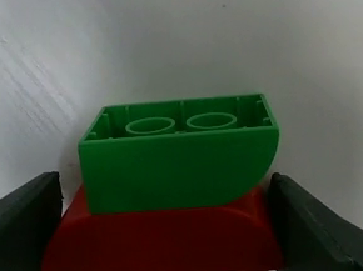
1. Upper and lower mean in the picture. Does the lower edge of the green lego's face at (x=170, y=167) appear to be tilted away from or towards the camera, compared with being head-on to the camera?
away
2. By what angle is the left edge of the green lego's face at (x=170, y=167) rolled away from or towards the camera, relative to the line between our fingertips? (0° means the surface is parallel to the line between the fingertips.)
away by 1°
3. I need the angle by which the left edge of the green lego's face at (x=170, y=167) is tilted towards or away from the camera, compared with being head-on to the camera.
away by 3°
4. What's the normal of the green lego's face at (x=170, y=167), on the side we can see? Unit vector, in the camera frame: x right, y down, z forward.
(-0.02, 0.32, -0.95)
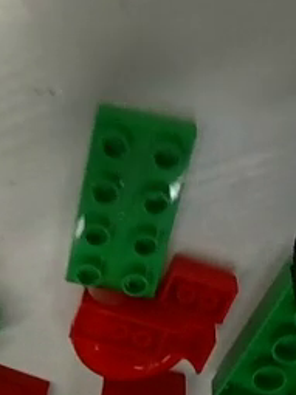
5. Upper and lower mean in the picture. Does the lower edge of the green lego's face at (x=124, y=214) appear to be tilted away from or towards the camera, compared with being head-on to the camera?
away
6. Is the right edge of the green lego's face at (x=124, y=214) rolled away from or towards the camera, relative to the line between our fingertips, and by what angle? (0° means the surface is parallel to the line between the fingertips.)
0°
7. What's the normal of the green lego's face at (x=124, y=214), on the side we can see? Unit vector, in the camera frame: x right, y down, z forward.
(-0.01, 0.44, -0.90)
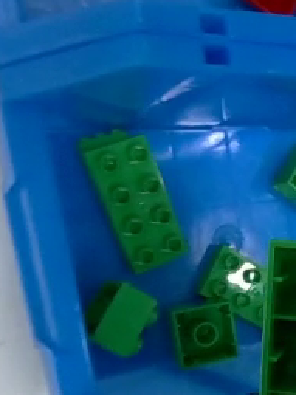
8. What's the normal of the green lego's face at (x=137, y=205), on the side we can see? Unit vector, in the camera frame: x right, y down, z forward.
(0.31, -0.03, -0.95)
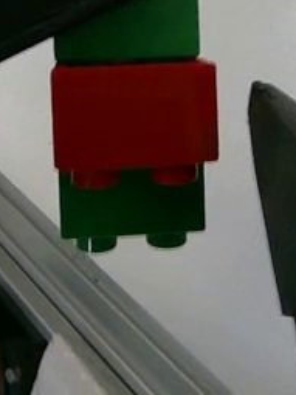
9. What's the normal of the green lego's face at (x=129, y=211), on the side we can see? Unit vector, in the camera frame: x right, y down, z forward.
(0.01, 0.39, -0.92)
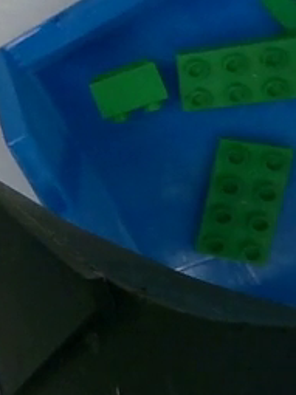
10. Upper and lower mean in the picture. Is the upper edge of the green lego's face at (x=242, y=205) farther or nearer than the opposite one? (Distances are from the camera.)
nearer
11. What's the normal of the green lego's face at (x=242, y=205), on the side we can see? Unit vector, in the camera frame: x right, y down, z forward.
(0.08, 0.25, -0.96)
